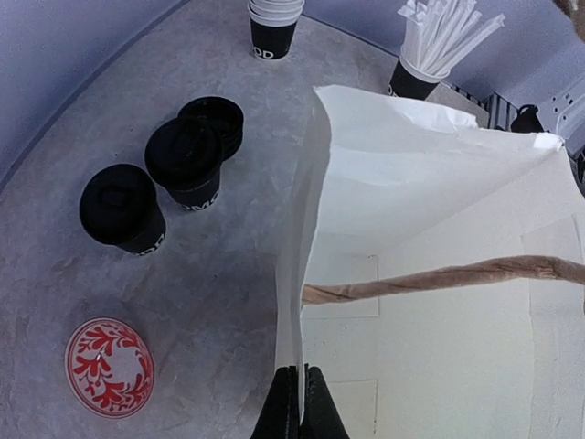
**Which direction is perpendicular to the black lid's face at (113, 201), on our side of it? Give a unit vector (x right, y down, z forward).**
x=0.11, y=-0.30, z=-0.95

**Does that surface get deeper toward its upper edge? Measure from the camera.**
Yes

